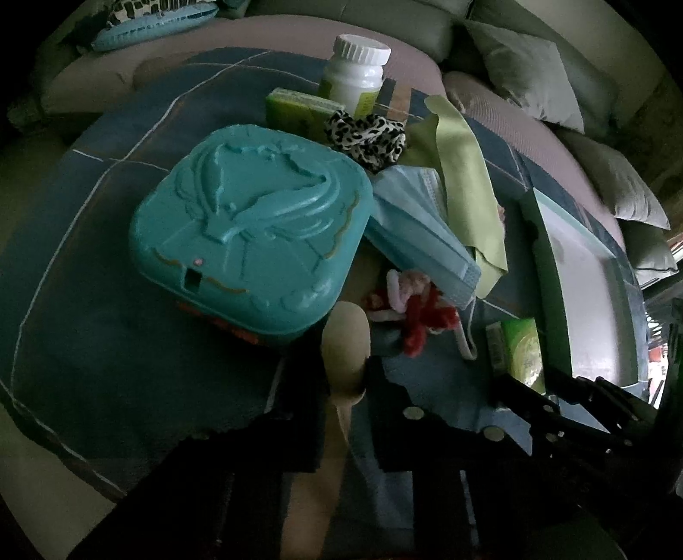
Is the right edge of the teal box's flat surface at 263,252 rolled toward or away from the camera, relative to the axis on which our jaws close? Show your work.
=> Normal (right, down, forward): [0.24, -0.36, -0.90]
Line between the fingertips: [1.00, 0.01, 0.00]
Result: away
